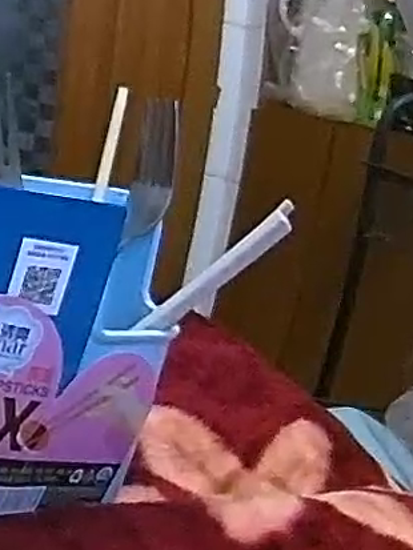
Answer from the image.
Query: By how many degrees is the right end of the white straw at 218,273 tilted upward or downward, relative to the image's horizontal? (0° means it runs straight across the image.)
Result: 38° up.
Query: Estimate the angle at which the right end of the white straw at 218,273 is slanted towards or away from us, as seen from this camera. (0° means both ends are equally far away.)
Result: 13° towards.
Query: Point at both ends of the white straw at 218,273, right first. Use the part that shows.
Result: 296,210 and 137,335
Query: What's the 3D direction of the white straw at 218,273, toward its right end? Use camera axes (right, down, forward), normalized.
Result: [0.79, -0.57, -0.23]
